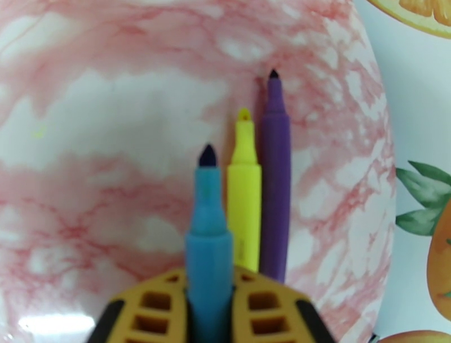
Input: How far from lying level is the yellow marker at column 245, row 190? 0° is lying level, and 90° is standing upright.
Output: 4 degrees.
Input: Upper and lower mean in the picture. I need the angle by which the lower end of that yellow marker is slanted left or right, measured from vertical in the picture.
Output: Right by 2 degrees.
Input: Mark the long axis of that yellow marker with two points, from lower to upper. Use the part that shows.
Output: column 246, row 272 and column 241, row 108
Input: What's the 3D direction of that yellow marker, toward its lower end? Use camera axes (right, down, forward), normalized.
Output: (0.03, 1.00, -0.04)
